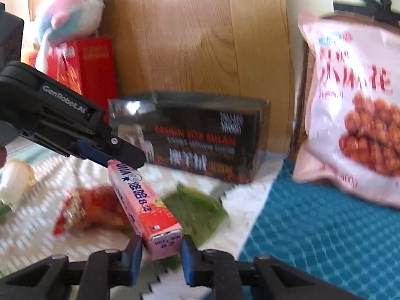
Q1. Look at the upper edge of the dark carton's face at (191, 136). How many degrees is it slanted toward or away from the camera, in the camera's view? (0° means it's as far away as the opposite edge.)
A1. Toward by 14°.

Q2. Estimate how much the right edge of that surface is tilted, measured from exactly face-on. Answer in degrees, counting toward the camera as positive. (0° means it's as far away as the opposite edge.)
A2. 27

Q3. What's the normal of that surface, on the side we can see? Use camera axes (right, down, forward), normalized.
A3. (-0.41, 0.27, -0.87)

